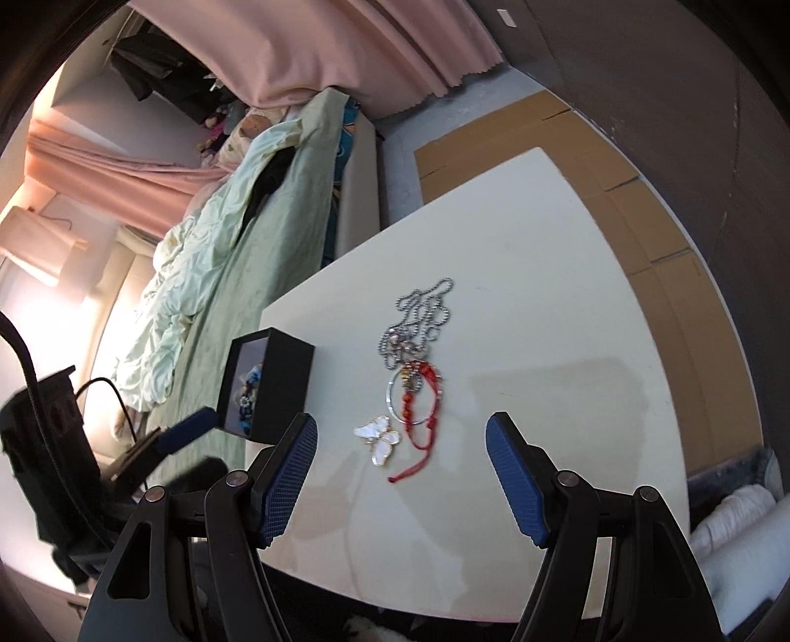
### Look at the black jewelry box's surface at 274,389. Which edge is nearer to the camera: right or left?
Left

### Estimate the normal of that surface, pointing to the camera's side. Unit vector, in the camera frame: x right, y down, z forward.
x=0.80, y=-0.17, z=-0.58

